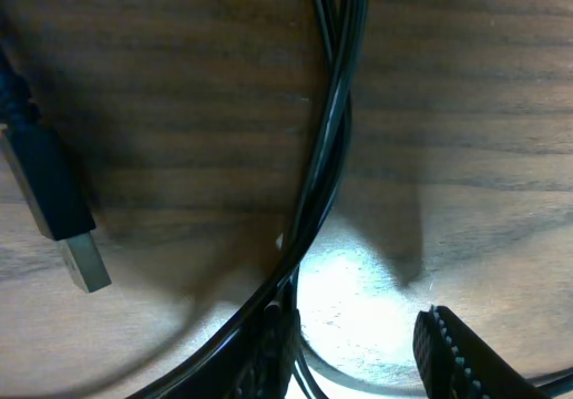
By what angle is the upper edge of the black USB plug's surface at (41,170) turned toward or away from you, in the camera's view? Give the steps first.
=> Normal (right, down, forward): (0.53, 0.16, -0.83)
Result: Toward me by 6 degrees
